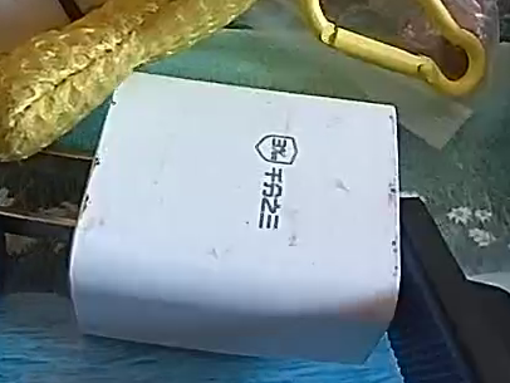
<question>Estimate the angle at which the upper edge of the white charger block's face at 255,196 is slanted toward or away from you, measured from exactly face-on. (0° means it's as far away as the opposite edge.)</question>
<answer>29 degrees away from me</answer>
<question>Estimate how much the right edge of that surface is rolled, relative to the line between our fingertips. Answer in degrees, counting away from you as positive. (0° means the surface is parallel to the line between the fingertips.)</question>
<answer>0</answer>
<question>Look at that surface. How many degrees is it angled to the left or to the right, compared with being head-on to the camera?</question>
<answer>6 degrees to the right</answer>
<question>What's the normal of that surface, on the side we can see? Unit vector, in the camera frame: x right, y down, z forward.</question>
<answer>x=0.09, y=-0.49, z=-0.87</answer>
